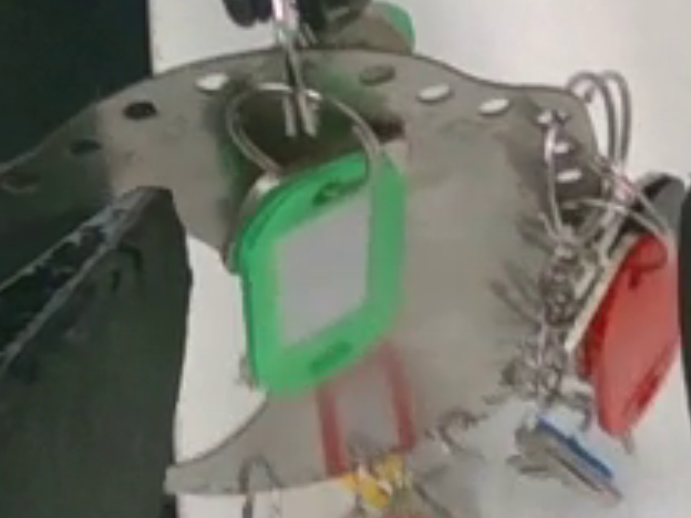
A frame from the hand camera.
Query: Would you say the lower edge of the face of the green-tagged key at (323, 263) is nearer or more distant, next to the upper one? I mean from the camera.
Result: more distant
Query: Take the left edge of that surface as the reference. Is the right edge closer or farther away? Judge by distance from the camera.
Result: farther away
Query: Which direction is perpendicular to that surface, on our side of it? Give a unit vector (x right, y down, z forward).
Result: [0.37, 0.70, -0.62]
